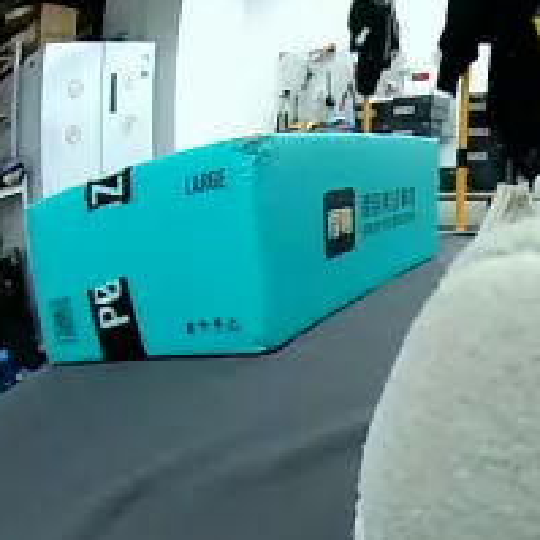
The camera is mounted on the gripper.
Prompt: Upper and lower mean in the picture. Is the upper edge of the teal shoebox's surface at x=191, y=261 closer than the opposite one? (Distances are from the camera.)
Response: yes

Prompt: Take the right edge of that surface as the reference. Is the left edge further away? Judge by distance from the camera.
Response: yes

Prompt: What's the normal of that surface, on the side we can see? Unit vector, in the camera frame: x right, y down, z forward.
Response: [-0.52, 0.21, -0.83]

